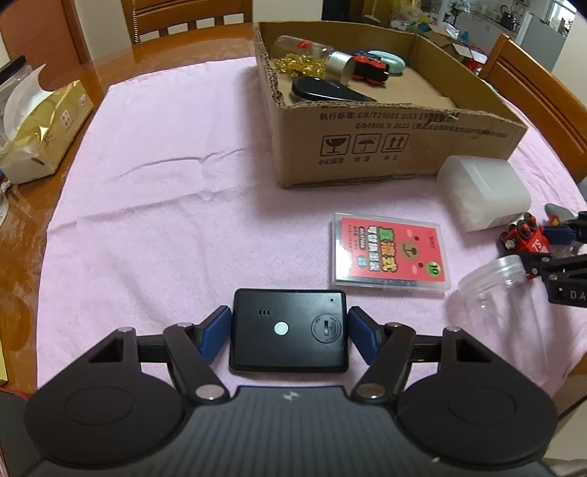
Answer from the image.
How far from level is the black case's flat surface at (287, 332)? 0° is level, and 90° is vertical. 3°
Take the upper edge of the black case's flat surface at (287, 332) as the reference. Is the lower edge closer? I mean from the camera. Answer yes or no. yes
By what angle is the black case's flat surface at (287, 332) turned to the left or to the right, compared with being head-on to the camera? 1° left
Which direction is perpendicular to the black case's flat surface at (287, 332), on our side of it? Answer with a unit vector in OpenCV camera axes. x=0.00, y=-0.49, z=-0.87
